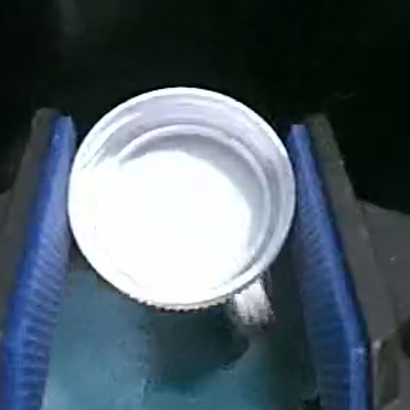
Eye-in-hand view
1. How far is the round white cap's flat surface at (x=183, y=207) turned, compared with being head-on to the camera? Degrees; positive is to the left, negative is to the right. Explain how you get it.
Normal (right, down, forward): [0.08, -0.16, -0.98]
Result: -3
